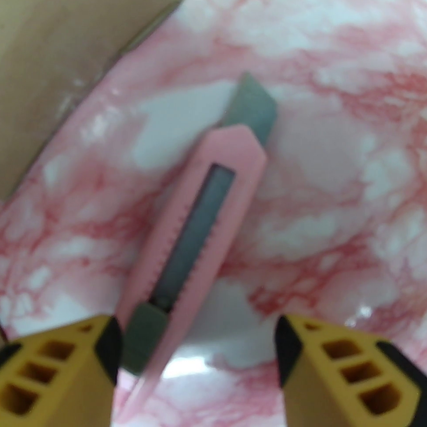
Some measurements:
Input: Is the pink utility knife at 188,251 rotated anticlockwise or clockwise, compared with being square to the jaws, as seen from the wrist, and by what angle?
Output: 27° clockwise
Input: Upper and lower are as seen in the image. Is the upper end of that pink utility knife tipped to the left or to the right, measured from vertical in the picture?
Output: to the right
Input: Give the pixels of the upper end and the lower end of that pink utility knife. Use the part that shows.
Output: 261,79 and 114,414
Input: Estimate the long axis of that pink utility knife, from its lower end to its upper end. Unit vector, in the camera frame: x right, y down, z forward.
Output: x=0.39, y=-0.92, z=0.00
